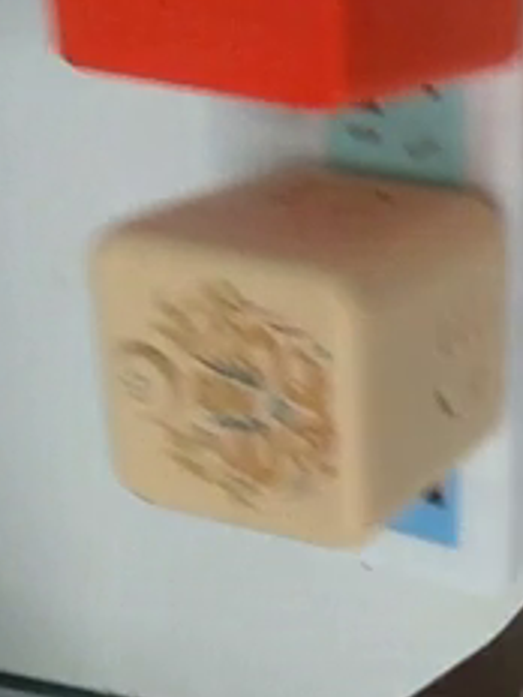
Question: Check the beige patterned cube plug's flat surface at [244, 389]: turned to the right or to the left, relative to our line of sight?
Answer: left

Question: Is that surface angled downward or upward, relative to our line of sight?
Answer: down

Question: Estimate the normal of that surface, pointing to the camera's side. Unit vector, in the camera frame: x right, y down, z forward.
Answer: (-0.58, 0.32, -0.75)

